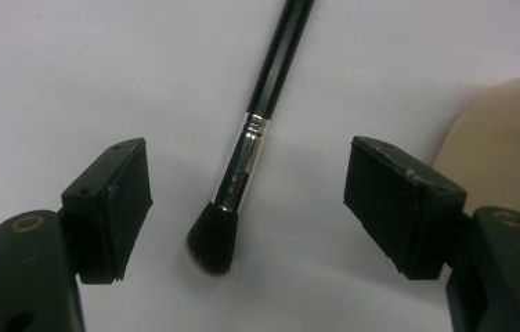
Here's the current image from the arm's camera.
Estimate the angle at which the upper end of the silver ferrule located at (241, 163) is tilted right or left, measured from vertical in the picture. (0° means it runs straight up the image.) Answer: 21° right.
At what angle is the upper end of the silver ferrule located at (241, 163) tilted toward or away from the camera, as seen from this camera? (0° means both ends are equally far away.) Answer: 4° toward the camera.
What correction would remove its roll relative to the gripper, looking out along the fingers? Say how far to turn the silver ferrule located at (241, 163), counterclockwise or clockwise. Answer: Turn it 20° counterclockwise.
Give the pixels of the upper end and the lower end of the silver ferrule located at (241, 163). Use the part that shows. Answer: (259, 116) and (223, 209)
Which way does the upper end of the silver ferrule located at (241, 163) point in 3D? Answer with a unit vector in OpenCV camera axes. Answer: x=0.36, y=-0.93, z=-0.06
